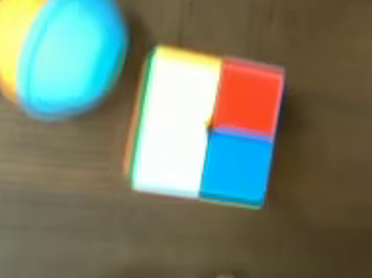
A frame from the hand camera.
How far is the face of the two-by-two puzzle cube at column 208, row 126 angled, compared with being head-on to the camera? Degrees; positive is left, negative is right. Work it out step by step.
Normal (right, down, forward): x=0.17, y=0.03, z=-0.99
Result: -12
